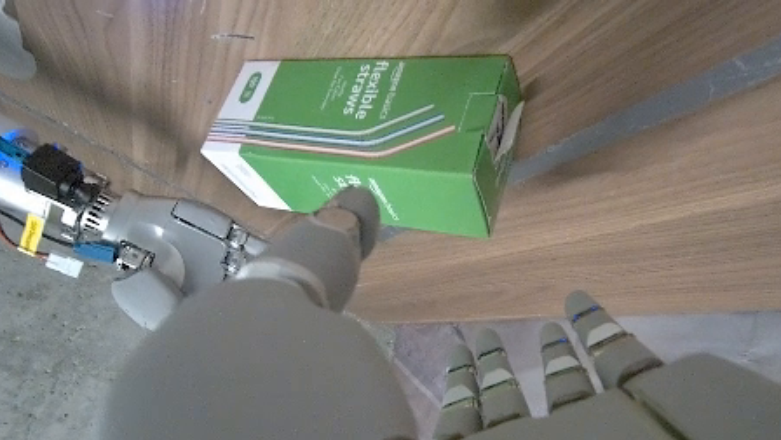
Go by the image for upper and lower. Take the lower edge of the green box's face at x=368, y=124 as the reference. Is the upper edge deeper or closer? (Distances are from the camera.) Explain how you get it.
Normal (right, down, forward): x=-0.38, y=-0.53, z=-0.76
Result: Deeper

